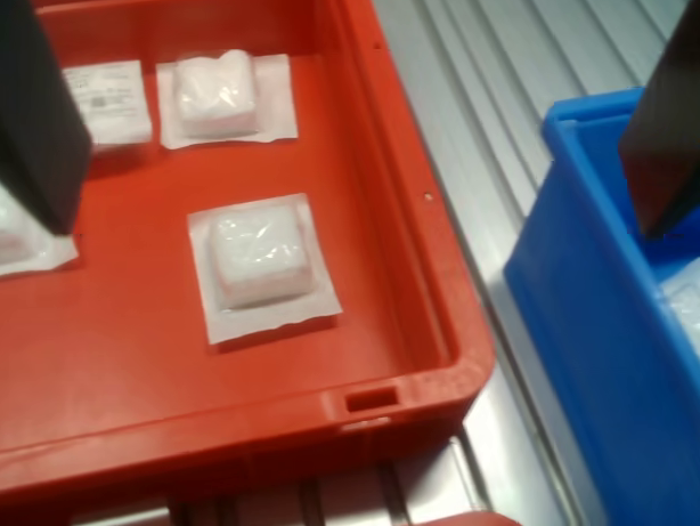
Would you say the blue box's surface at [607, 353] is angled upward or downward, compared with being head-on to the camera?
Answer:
down
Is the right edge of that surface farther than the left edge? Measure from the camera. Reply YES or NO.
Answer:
NO
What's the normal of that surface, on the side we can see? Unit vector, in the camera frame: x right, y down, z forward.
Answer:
(-0.97, 0.22, -0.12)
